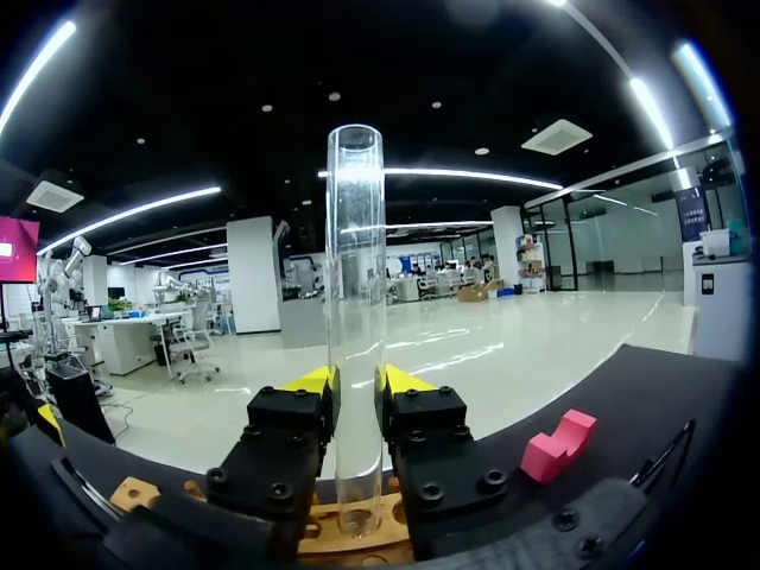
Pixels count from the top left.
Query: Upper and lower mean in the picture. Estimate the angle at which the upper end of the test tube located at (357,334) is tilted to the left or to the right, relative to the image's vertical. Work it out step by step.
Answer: Ends: upper (355,125); lower (363,537)
Result: Left by 1°.
